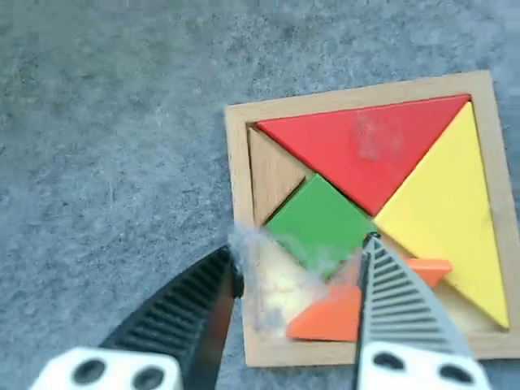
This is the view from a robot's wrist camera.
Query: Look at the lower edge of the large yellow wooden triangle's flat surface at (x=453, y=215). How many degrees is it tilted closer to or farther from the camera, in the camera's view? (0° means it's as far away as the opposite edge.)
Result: 3 degrees closer to the camera
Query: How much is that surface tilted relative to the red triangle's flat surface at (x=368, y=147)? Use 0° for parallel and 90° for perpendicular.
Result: 1 degree
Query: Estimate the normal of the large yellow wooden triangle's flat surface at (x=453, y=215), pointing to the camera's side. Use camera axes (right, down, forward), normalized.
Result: (-0.11, -0.10, -0.99)
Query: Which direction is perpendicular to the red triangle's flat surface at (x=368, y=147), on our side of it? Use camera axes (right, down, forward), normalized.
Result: (-0.12, -0.11, -0.99)
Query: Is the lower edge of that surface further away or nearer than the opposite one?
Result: Nearer
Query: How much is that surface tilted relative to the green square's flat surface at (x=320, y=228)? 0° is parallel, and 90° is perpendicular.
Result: 1 degree
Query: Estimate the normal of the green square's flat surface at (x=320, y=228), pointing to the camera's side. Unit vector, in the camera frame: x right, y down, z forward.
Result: (-0.13, -0.09, -0.99)
